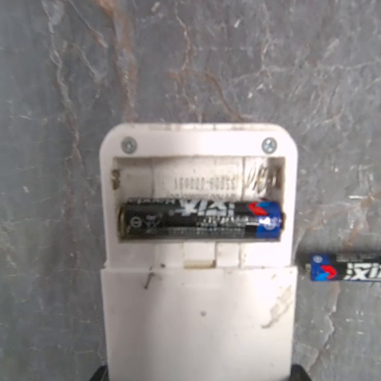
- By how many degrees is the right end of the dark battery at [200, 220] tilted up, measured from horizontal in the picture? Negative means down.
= 0
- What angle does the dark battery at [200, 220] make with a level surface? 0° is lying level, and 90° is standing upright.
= 19 degrees
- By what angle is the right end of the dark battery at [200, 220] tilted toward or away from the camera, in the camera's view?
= 0 degrees
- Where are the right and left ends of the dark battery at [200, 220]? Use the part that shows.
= [283, 220] and [118, 219]
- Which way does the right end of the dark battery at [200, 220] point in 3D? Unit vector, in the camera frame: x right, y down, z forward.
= x=1.00, y=0.00, z=-0.03
